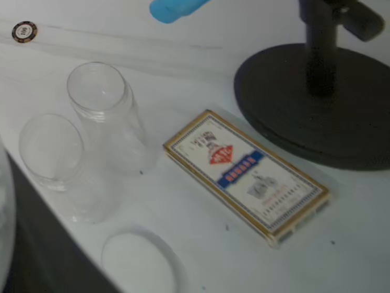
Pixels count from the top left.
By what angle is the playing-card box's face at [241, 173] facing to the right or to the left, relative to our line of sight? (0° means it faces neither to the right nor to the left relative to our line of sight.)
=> 1 degree left
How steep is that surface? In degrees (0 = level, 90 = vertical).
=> 1 degree
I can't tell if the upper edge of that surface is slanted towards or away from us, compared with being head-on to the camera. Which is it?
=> away
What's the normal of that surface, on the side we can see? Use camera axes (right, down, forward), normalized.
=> (-0.07, -0.44, -0.90)
